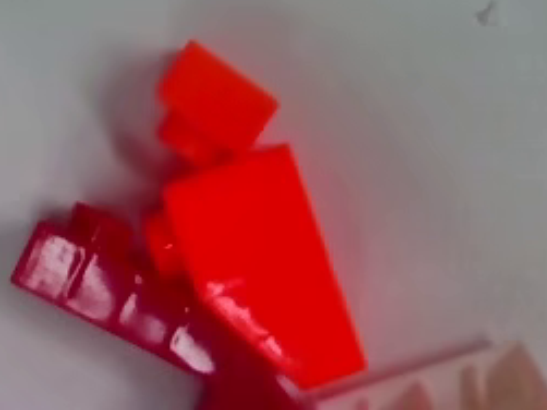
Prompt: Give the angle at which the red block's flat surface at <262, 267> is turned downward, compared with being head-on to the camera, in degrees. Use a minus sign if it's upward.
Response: 7

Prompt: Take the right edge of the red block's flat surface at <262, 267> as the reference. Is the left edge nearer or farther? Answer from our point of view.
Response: nearer

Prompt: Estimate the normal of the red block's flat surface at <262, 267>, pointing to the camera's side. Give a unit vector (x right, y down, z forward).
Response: [0.16, 0.08, -0.98]

